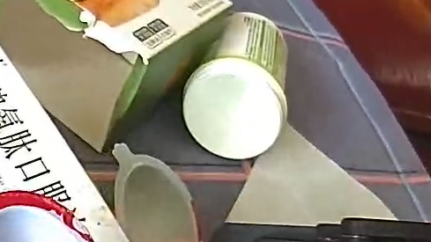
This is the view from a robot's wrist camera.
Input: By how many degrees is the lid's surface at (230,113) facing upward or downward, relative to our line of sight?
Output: downward by 29 degrees
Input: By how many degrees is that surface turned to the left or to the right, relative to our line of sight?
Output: to the left by 8 degrees
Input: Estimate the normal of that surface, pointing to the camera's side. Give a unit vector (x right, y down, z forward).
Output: [-0.14, 0.50, -0.85]
